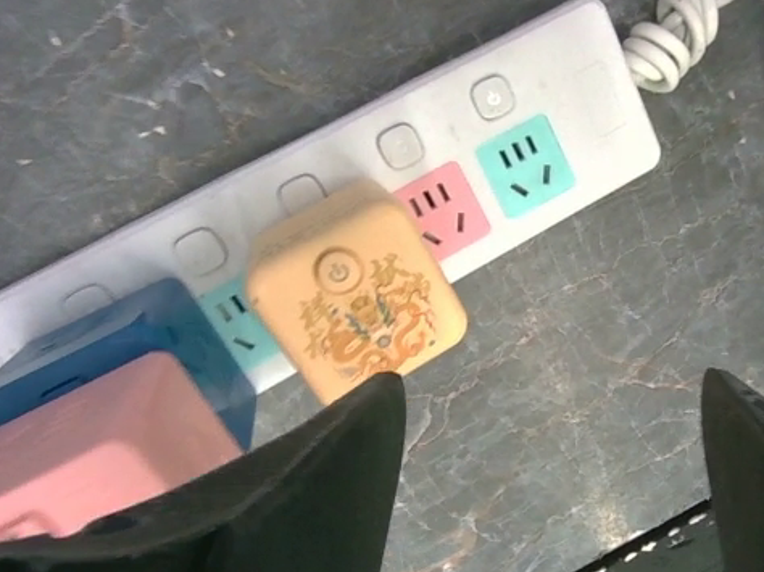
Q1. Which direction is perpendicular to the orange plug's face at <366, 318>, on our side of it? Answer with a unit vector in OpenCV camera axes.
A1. (0.14, 0.23, -0.96)

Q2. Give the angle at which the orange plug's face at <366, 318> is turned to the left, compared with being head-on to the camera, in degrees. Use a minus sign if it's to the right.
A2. -7

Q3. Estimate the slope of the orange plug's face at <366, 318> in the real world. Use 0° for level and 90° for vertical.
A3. 1 degree

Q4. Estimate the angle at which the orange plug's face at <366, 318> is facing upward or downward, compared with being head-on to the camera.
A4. 16 degrees down

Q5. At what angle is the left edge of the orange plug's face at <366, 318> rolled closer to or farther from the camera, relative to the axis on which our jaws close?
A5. 22 degrees closer

